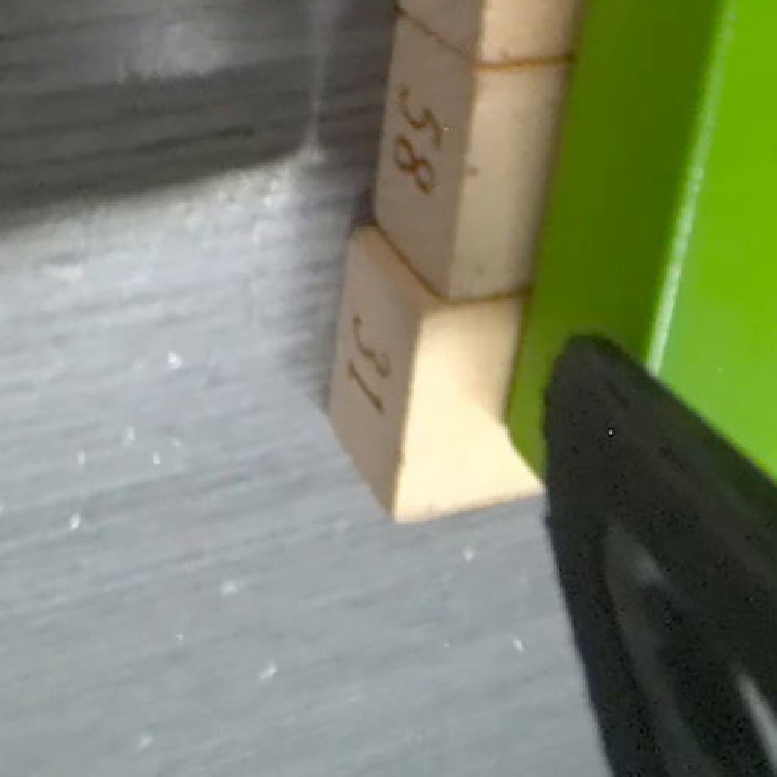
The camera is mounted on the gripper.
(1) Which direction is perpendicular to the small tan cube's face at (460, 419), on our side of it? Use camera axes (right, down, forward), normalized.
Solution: (0.43, 0.61, -0.67)
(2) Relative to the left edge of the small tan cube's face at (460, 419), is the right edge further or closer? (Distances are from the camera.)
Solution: further
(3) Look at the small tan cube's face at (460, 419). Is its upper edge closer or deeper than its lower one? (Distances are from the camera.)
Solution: closer
